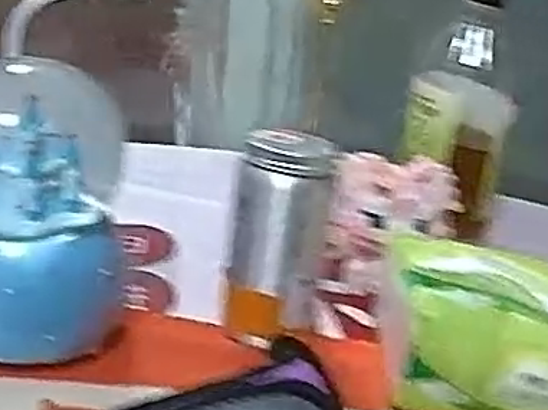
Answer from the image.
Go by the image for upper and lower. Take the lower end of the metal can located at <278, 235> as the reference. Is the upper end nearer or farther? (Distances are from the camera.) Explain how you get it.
Ends: upper <297, 130>; lower <257, 340>
Axis, lower to upper (right, down, forward): (0.19, -0.95, -0.24)
Result: nearer
